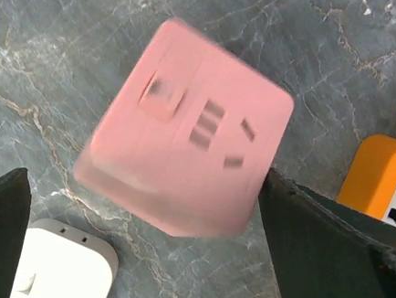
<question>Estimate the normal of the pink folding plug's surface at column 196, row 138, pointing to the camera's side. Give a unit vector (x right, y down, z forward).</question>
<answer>(0.32, -0.11, -0.94)</answer>
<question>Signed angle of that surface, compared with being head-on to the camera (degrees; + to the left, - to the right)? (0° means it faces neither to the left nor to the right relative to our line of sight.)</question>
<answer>-19</answer>
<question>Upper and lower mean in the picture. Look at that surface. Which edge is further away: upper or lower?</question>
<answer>upper</answer>
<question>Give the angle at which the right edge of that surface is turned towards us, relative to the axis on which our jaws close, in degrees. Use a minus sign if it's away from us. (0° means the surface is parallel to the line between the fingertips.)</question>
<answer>-12</answer>
